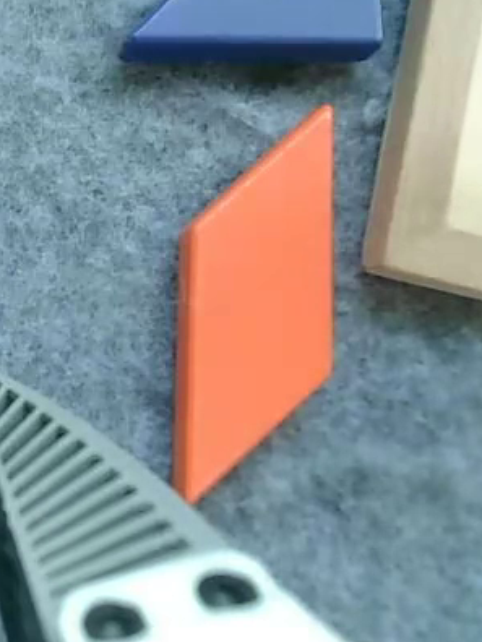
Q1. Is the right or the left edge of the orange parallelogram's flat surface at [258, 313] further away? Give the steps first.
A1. Normal (right, down, forward): x=0.34, y=0.00, z=-0.94
Result: right

